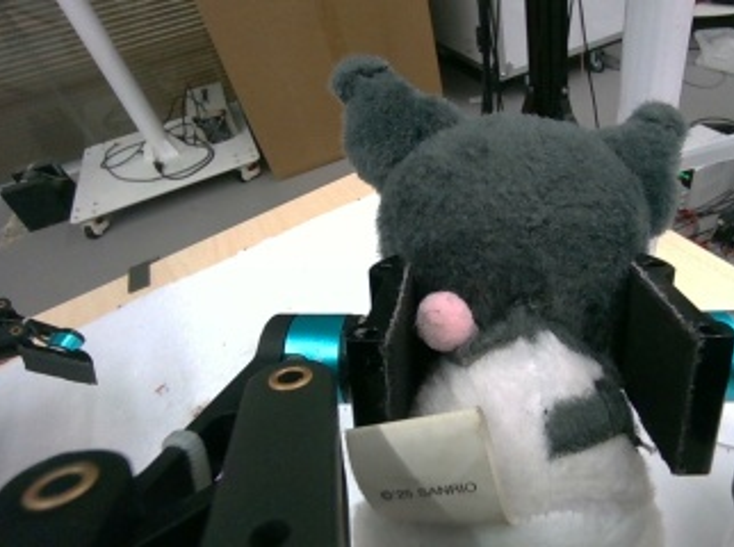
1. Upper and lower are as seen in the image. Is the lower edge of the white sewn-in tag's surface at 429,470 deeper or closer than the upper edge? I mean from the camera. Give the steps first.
Normal (right, down, forward): (-0.39, 0.25, -0.88)
Result: deeper
